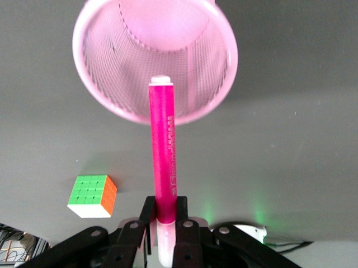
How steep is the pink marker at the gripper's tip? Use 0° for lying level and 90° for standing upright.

33 degrees

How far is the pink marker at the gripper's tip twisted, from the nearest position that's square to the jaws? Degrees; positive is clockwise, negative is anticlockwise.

0

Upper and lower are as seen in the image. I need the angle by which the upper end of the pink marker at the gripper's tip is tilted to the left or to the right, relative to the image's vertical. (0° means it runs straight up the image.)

Left by 2 degrees

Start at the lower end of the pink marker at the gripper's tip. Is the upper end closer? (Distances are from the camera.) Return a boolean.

True

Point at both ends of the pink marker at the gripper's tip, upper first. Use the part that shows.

column 161, row 75 and column 168, row 266

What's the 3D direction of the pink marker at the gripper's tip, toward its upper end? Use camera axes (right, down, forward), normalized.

(-0.01, -0.96, -0.28)

